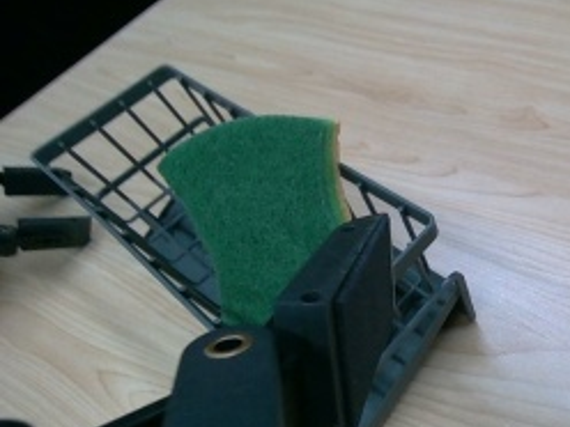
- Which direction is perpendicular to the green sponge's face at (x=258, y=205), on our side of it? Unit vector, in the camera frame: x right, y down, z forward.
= [-0.37, 0.15, -0.92]
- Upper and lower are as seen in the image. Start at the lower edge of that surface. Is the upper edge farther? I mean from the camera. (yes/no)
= no
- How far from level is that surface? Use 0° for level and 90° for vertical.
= 45°
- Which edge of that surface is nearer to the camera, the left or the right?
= right
